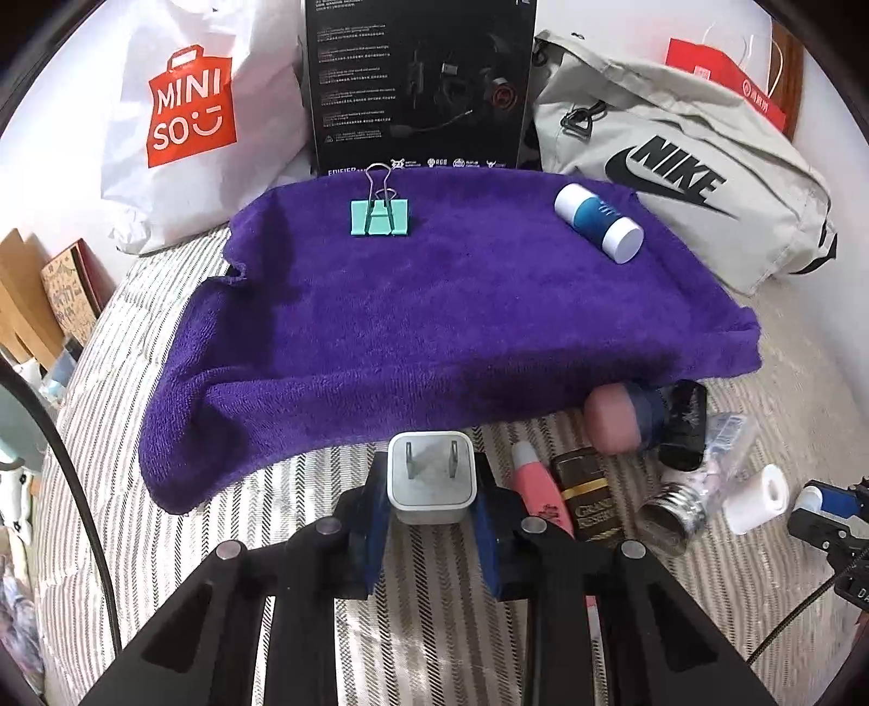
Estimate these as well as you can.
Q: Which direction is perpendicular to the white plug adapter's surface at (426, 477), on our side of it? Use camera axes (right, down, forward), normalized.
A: x=0.03, y=-0.65, z=-0.76
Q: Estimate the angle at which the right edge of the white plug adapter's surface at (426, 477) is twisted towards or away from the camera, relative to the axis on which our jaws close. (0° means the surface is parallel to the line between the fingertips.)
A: 0°
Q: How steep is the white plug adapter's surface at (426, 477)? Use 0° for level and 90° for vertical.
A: 3°
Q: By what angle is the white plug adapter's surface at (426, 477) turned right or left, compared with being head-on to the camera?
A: 1° right
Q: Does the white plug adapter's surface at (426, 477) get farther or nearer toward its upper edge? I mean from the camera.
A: farther
